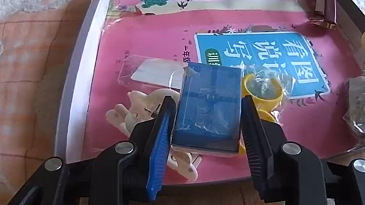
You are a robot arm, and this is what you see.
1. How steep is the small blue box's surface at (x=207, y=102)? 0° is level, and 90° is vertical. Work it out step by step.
Normal (right, down, forward): (0.05, -0.48, -0.88)
Up: (0.03, -0.51, -0.86)
Result: 2°
